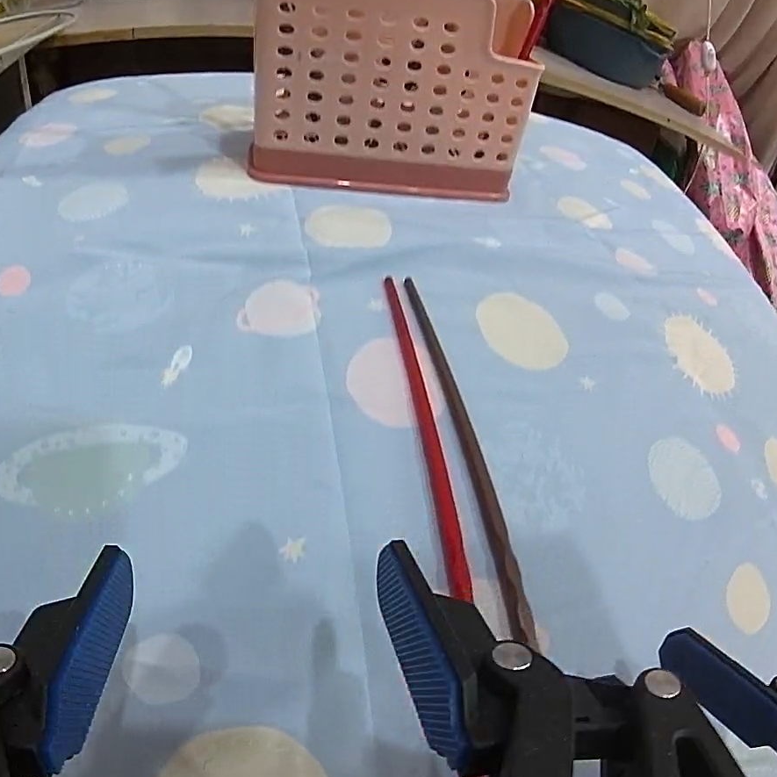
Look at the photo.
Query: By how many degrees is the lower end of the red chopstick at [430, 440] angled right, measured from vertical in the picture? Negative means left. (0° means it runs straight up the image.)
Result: 13
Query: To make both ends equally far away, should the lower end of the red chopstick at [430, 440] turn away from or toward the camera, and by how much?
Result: turn it away from the camera by 35 degrees
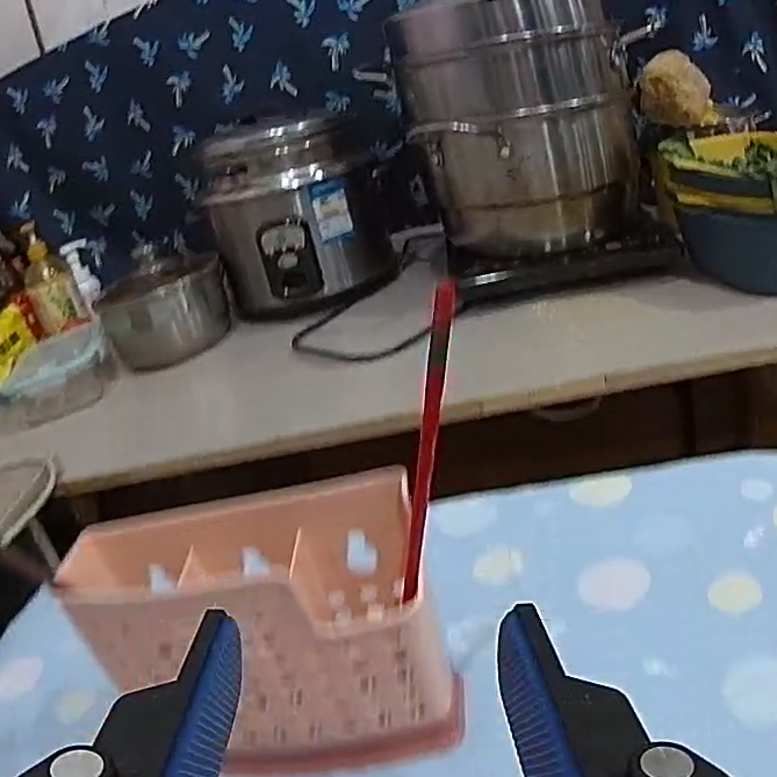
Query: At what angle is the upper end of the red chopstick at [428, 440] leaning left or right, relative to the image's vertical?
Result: right by 7 degrees
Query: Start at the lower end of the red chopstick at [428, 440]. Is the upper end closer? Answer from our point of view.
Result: yep
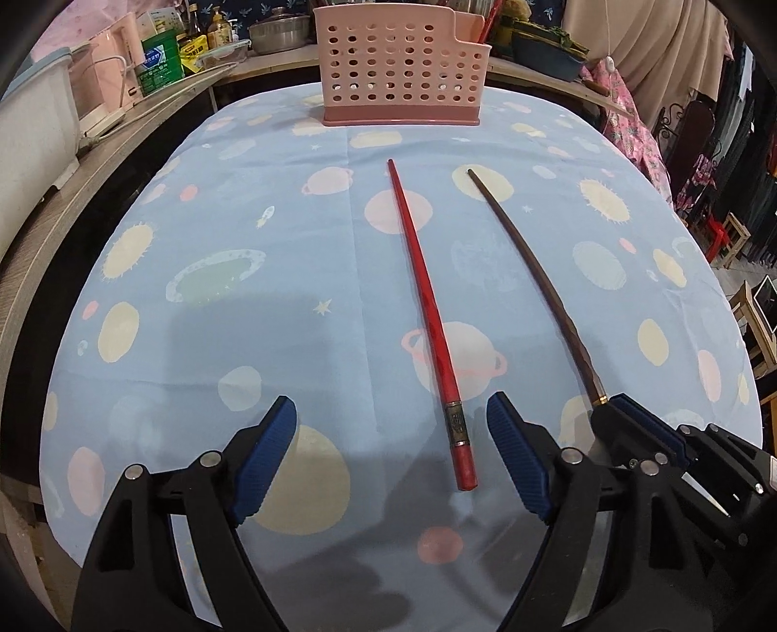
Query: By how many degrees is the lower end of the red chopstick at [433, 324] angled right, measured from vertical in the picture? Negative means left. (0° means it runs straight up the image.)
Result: 13
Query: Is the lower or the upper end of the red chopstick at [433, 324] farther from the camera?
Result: upper
